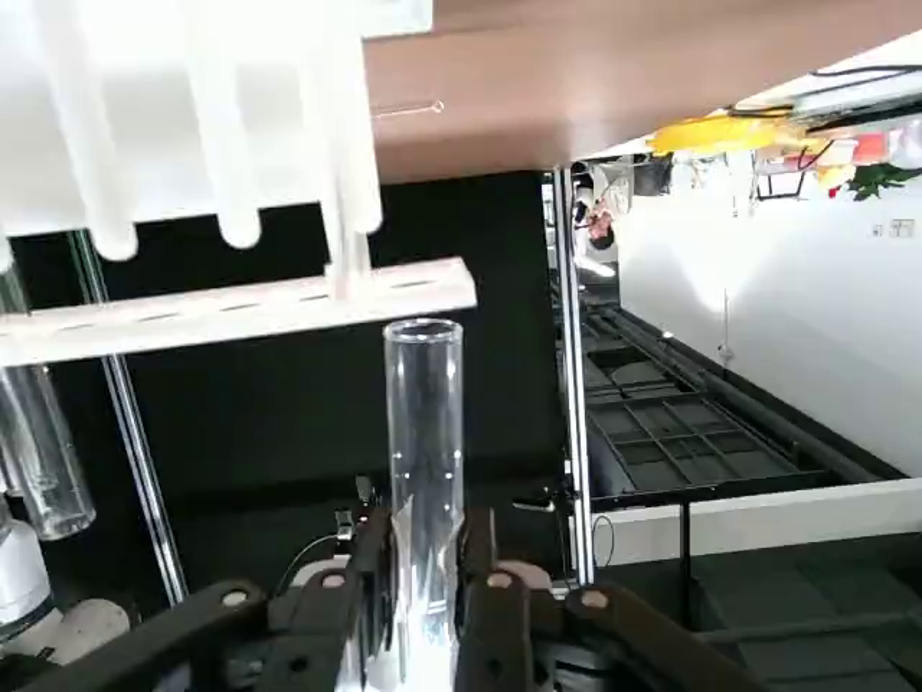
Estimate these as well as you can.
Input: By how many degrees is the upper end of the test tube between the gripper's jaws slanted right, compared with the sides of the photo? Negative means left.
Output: 0
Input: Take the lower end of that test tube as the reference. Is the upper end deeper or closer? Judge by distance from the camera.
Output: Closer.
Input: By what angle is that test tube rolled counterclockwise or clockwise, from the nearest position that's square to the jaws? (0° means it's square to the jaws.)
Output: Clockwise by 1 deg.
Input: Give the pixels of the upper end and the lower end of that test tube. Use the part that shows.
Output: x=423, y=319 and x=426, y=691
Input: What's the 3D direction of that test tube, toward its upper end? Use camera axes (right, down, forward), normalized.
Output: x=0.01, y=-0.98, z=-0.17
